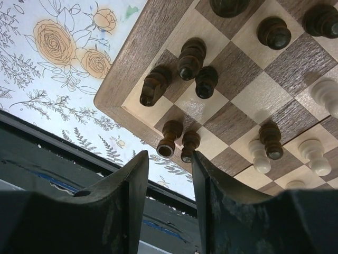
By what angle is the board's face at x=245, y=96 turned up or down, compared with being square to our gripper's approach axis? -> Up by 15 degrees.
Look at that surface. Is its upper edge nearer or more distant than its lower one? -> Nearer.
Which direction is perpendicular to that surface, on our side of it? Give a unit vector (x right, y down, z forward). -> x=-0.22, y=0.55, z=-0.81
